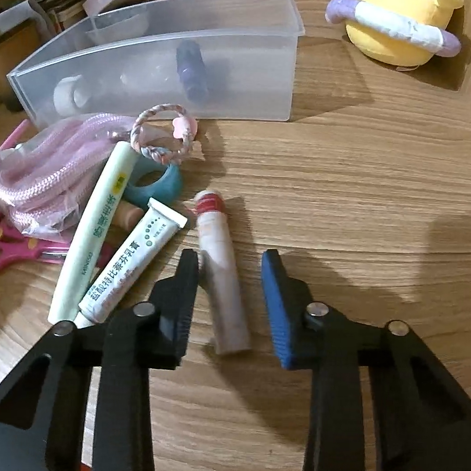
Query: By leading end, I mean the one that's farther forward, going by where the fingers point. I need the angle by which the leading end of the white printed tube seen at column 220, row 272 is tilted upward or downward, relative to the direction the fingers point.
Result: up by 40 deg
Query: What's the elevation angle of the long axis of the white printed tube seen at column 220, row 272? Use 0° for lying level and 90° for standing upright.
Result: 4 deg
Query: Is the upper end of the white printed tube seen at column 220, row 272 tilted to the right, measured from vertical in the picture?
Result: no
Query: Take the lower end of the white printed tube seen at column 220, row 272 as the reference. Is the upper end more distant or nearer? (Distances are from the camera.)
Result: more distant
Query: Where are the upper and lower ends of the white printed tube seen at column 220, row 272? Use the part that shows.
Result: column 205, row 190 and column 235, row 352
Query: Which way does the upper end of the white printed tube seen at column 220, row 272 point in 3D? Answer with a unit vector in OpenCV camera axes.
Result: x=-0.19, y=-0.88, z=0.42
